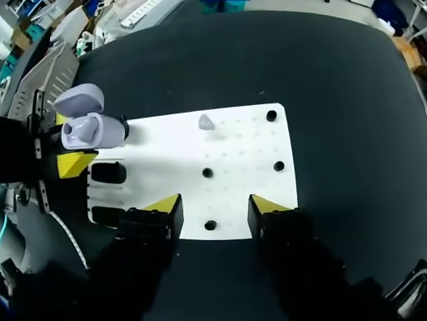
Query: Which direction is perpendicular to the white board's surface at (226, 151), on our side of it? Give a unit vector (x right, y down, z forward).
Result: (-0.16, -0.15, -0.98)
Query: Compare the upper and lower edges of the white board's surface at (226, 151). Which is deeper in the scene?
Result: upper
